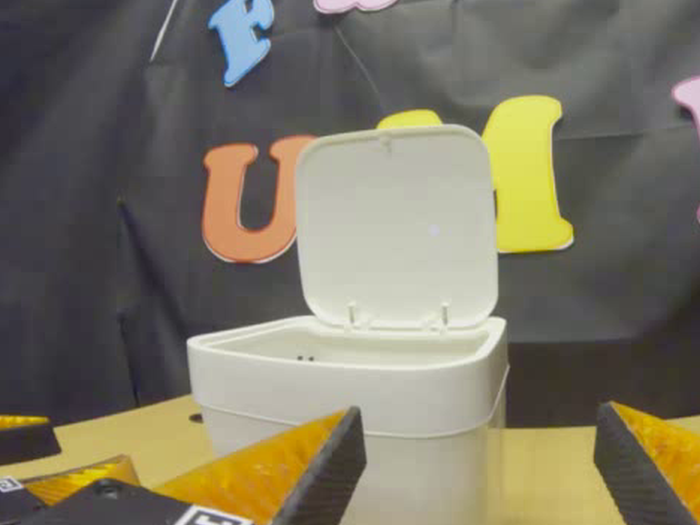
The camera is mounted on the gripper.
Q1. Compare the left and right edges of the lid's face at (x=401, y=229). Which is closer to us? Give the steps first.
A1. Normal (right, down, forward): (-0.41, 0.15, -0.90)
Result: right

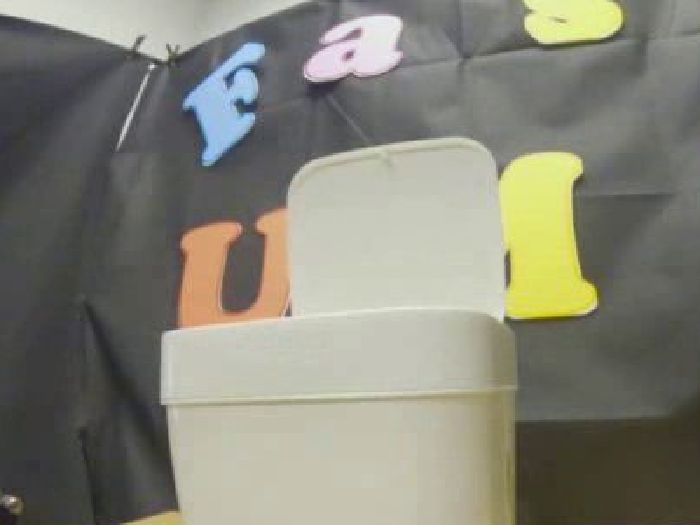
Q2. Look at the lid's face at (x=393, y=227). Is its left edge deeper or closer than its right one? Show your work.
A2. Normal (right, down, forward): (-0.40, -0.12, -0.91)
Result: deeper

